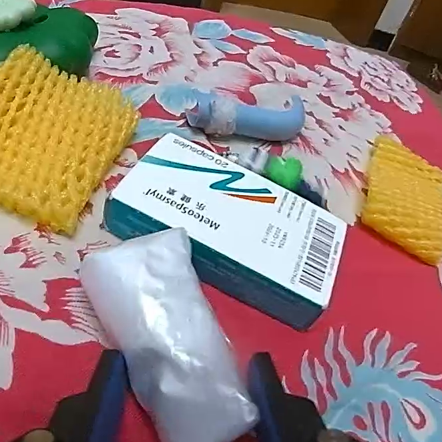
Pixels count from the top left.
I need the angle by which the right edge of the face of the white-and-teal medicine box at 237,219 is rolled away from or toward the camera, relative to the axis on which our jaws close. away from the camera by 11°
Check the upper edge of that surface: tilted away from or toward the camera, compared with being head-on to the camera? away from the camera
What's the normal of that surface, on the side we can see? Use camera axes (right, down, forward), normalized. (0.26, -0.63, -0.73)
